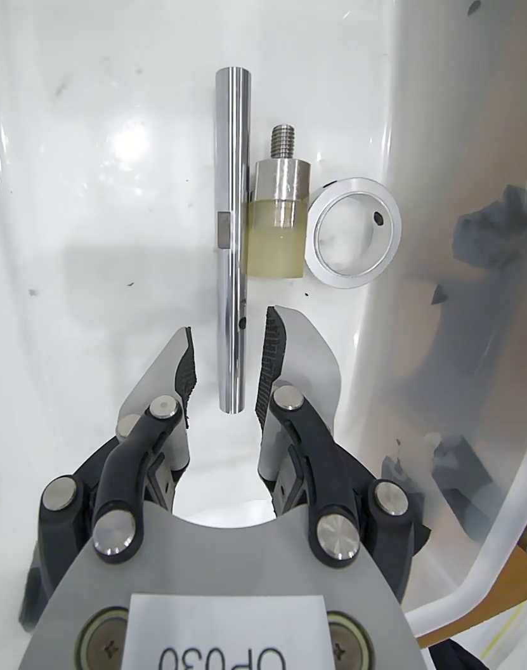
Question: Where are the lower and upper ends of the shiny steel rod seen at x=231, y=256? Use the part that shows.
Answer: x=229, y=413 and x=230, y=66

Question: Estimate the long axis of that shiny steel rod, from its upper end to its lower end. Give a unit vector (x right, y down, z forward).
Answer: (-0.04, 0.94, 0.34)

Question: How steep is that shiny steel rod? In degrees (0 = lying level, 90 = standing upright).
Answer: 1 deg

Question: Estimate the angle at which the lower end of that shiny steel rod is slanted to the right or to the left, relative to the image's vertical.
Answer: 0 deg

